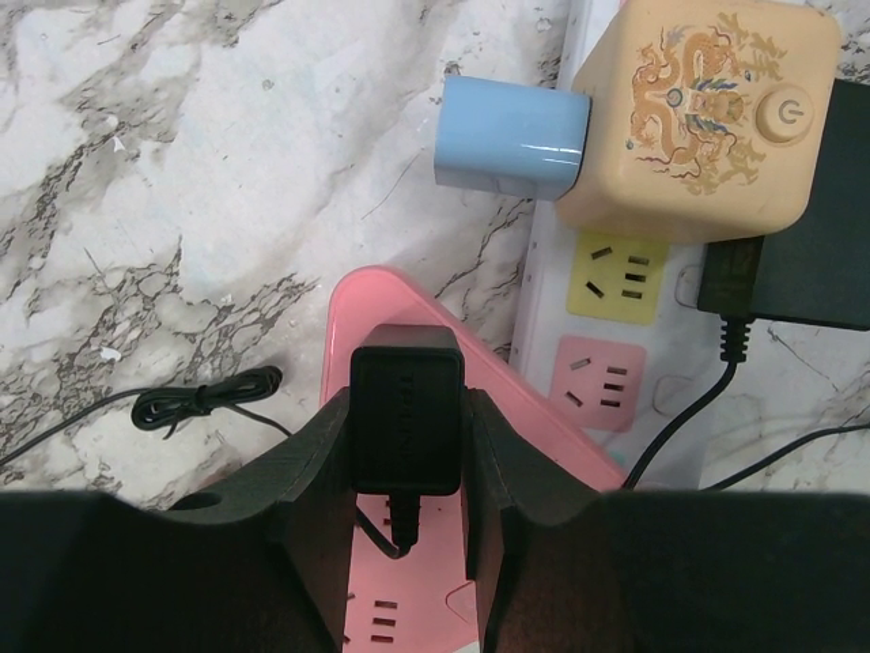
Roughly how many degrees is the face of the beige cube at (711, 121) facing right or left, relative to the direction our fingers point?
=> Left by 2°.
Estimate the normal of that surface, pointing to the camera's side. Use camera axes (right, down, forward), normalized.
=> (-0.04, 0.15, -0.99)
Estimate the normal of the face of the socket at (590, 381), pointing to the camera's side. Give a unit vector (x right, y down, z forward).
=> (0.00, 0.11, -0.99)
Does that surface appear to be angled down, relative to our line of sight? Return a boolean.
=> True
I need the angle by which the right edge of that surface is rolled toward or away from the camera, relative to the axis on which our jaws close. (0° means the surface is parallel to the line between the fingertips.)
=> 0°.
